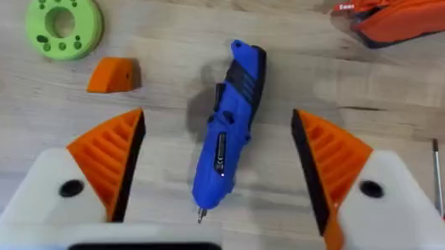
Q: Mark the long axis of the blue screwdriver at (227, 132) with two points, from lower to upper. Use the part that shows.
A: (199, 223) and (253, 44)
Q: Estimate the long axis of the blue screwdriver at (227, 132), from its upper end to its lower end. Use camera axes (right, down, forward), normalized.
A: [-0.29, 0.95, 0.09]
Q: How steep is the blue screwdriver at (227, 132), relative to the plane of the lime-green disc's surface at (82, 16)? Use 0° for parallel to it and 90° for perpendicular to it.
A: 3°
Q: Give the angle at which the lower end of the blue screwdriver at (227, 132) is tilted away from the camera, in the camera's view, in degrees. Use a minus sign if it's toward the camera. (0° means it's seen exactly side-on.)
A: 7
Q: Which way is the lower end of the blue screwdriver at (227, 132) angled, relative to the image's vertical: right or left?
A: left
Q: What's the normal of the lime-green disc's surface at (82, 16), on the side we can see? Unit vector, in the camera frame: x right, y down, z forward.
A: [-0.02, 0.14, -0.99]
